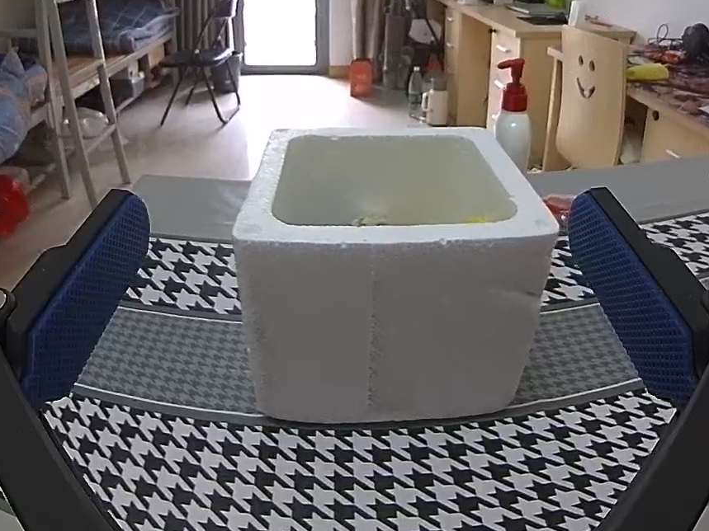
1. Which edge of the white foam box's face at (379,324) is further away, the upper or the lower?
the lower edge
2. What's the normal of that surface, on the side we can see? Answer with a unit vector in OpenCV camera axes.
[0.04, 0.58, -0.81]
